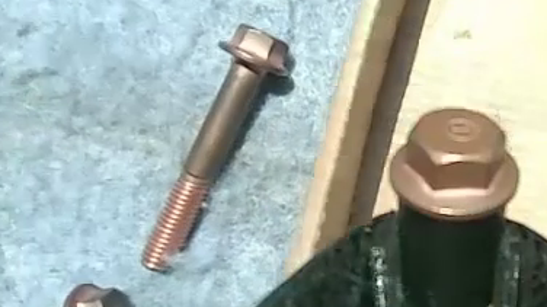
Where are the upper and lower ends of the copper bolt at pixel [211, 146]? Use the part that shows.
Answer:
[268, 33] and [150, 269]
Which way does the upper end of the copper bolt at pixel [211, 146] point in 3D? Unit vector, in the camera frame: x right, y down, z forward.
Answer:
x=0.41, y=-0.90, z=-0.16
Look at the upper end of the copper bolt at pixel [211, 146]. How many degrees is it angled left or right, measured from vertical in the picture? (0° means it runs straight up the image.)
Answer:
26° right
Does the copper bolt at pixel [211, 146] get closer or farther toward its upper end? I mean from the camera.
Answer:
Closer
